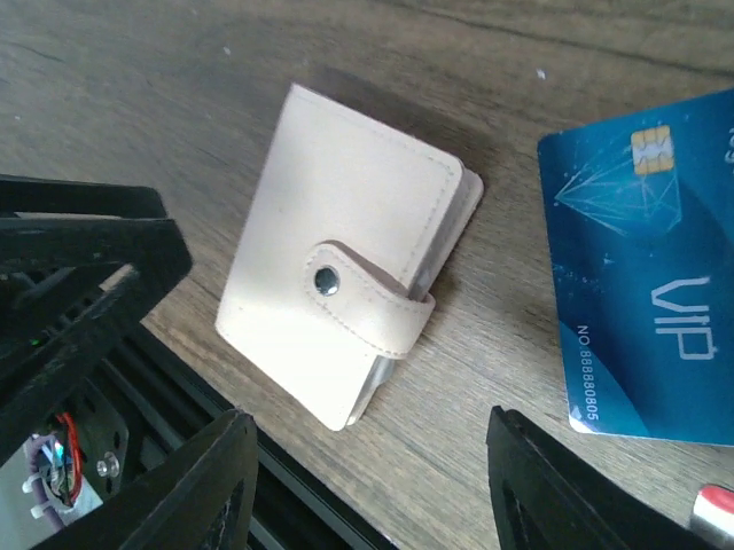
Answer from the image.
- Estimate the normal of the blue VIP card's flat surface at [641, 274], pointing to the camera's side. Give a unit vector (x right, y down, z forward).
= (-0.55, 0.09, -0.83)
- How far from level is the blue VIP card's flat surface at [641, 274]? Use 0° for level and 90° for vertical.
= 0°
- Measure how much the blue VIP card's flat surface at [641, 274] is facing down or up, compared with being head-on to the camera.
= down by 5°
